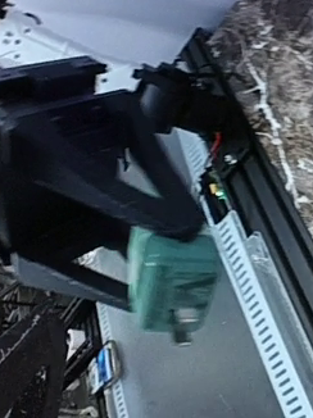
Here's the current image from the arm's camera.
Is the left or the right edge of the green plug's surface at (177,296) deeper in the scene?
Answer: right
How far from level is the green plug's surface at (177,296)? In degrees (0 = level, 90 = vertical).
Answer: 78°
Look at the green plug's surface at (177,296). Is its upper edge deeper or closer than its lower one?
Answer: closer
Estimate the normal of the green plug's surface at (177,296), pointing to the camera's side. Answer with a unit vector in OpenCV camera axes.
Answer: x=0.10, y=0.54, z=-0.84
